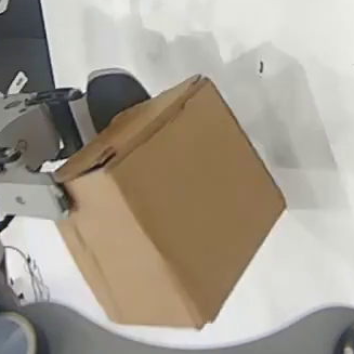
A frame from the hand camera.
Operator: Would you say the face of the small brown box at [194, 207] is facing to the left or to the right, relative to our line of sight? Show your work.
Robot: Normal (right, down, forward): [0.55, 0.00, -0.83]
Result: Right
